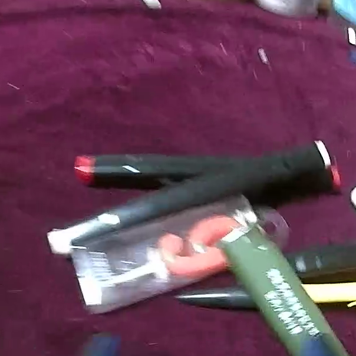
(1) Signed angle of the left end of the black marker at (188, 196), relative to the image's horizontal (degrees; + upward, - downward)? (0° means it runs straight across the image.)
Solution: -17
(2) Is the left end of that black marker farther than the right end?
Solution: no
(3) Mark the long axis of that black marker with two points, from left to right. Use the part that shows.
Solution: (48, 242) and (329, 155)
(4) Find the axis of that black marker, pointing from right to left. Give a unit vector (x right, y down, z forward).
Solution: [-0.94, 0.28, -0.22]
